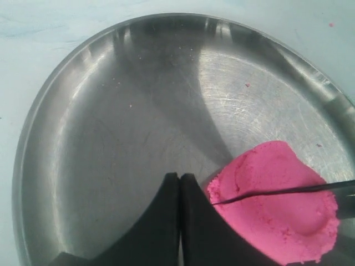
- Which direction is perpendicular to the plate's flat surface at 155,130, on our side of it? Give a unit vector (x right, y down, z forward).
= [0.30, -0.43, -0.85]
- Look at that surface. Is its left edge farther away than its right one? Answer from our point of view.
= no
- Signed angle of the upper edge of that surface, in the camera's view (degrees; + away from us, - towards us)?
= 26
